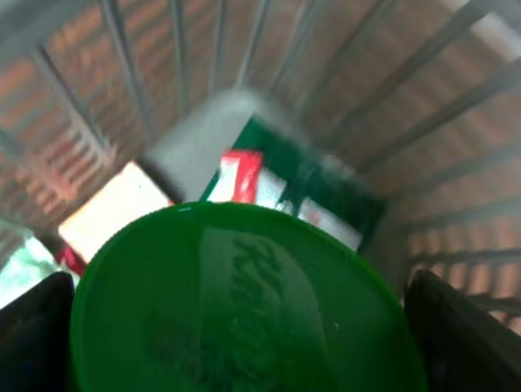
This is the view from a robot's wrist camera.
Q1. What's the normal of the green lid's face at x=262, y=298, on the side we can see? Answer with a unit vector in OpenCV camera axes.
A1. x=0.22, y=-0.53, z=-0.82

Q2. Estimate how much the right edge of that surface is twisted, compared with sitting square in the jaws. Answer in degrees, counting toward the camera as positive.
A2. -10

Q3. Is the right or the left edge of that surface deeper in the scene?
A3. right

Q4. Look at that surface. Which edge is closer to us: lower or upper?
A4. lower

